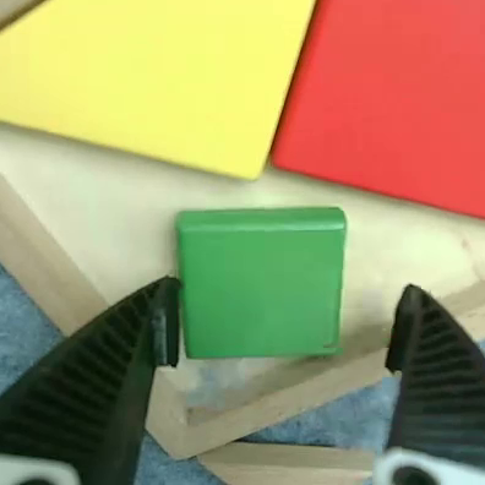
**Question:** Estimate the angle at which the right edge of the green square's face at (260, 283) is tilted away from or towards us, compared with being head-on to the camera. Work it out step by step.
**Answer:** Normal (right, down, forward): x=0.01, y=0.51, z=-0.86
Result: Away from us by 3°

